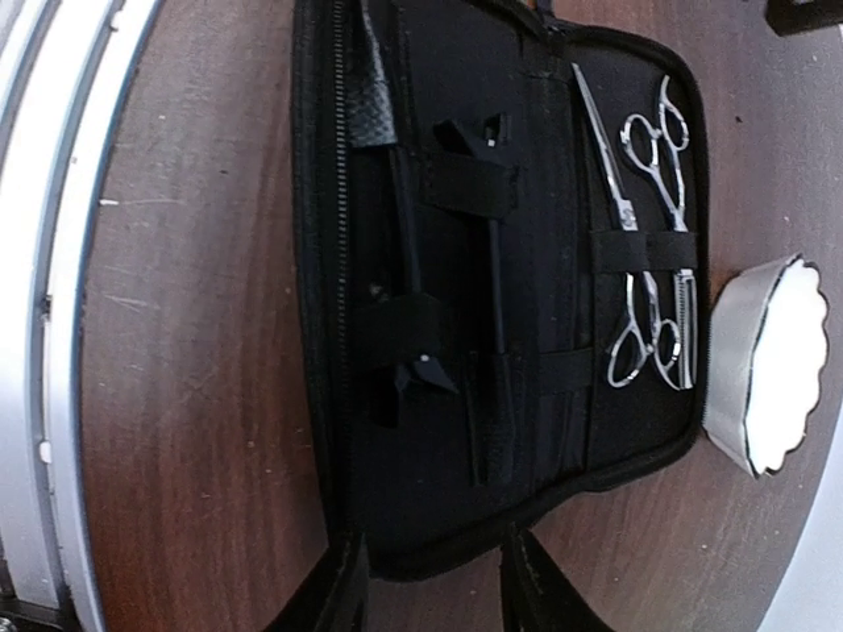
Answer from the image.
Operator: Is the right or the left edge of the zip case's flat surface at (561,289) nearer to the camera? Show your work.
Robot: Normal (right, down, forward): [0.38, 0.11, -0.92]
Result: the left edge
